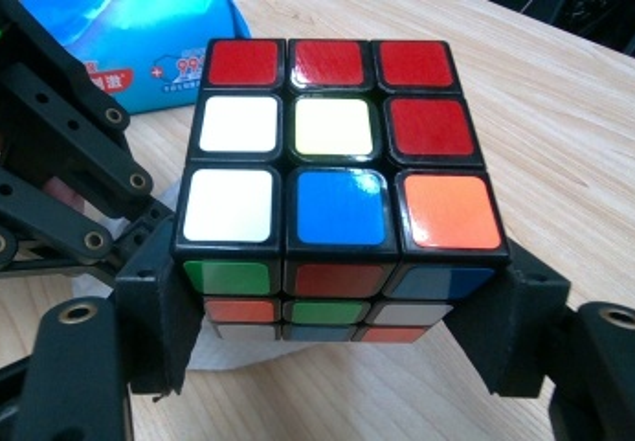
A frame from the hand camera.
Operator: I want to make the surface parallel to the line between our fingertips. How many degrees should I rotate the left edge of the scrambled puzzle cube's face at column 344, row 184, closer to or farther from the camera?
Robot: turn it 1° farther from the camera
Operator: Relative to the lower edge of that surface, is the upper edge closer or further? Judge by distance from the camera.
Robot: further
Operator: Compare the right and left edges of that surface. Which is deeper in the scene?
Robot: right
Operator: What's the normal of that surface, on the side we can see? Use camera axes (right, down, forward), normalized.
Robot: (0.10, -0.48, -0.87)
